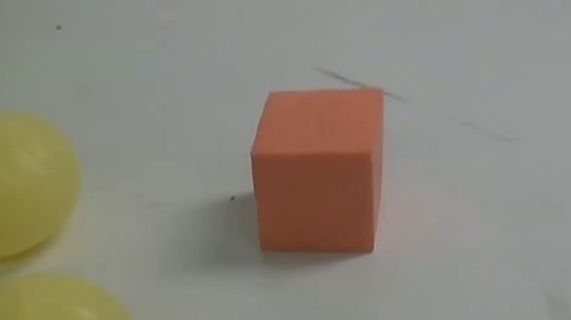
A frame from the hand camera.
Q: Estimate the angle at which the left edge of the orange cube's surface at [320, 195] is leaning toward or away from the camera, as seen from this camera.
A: away from the camera by 7 degrees
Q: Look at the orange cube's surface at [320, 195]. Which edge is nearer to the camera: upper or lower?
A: the upper edge
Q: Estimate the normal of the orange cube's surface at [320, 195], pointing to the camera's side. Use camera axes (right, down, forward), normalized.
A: x=-0.13, y=0.56, z=-0.82
